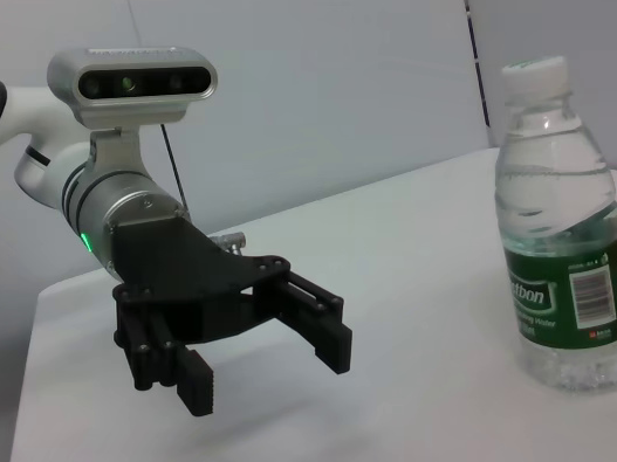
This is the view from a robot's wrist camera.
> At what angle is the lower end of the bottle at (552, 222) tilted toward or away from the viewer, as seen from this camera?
Away from the viewer by 13 deg
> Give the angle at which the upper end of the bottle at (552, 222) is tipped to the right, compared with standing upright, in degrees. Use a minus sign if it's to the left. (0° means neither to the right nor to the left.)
3
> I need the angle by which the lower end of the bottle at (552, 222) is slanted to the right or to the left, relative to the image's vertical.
To the right by 6 deg
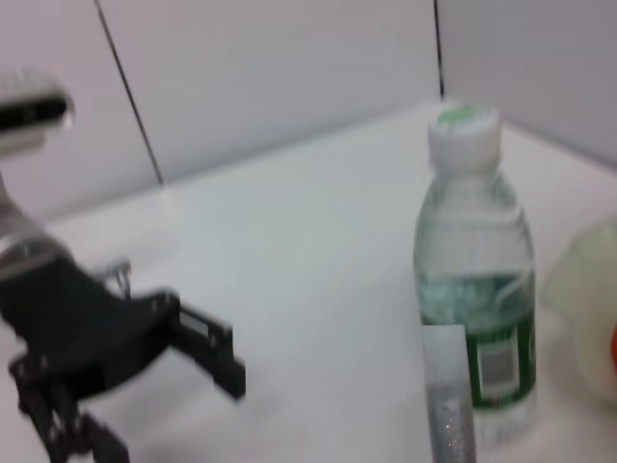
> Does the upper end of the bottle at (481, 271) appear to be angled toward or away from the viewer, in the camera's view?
Toward the viewer
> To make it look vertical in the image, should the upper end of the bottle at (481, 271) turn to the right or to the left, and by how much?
Turn it to the right by 10 deg
